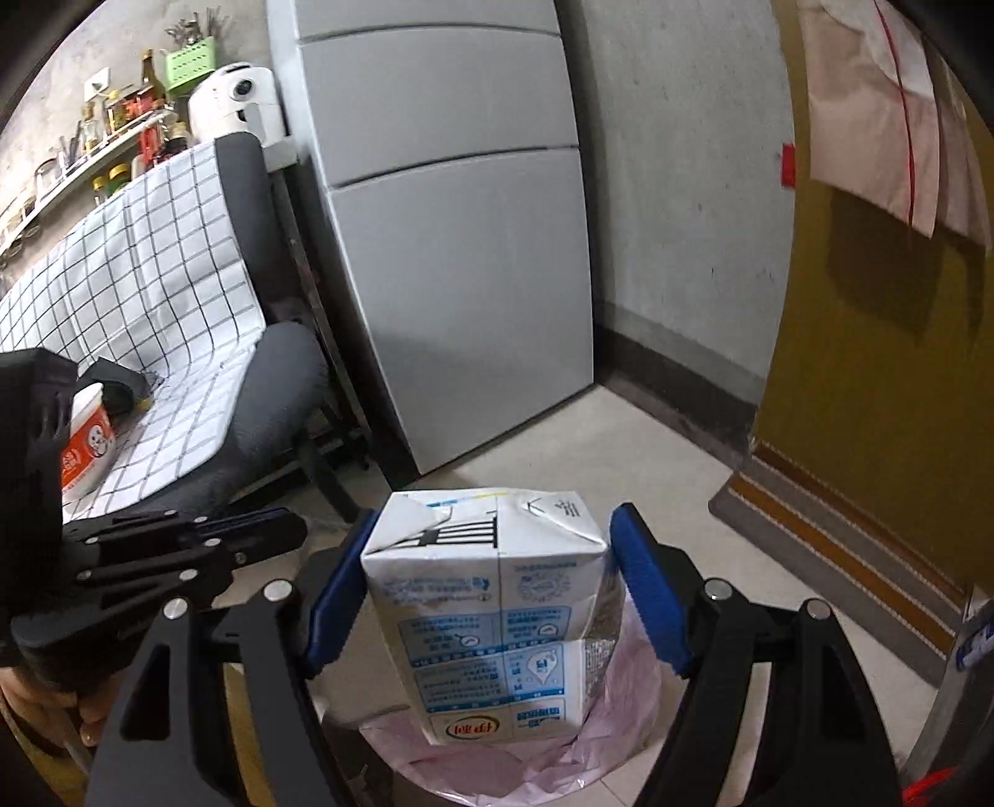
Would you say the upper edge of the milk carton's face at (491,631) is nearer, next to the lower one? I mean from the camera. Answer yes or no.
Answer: yes
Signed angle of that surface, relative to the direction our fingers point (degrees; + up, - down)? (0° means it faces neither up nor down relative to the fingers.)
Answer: 5
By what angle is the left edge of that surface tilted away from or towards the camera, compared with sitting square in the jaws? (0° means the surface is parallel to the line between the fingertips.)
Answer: 5 degrees towards
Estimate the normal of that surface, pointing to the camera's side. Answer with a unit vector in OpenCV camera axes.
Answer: (0.09, 0.13, -0.99)
